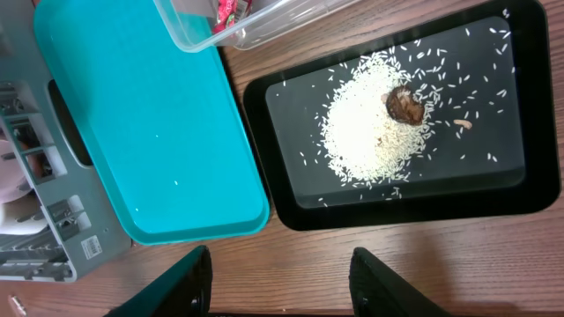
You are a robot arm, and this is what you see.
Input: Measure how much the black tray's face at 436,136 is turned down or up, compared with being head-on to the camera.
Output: Down by 14 degrees.
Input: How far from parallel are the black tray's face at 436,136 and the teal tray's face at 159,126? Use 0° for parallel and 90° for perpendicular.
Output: 1 degree.
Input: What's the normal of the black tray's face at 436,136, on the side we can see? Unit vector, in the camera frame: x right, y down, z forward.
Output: (-0.35, 0.30, -0.89)
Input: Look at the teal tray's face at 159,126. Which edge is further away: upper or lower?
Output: Lower.
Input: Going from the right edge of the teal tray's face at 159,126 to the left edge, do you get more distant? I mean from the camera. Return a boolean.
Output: True
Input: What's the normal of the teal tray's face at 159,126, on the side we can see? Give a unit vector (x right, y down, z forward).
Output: (-0.34, 0.30, -0.89)
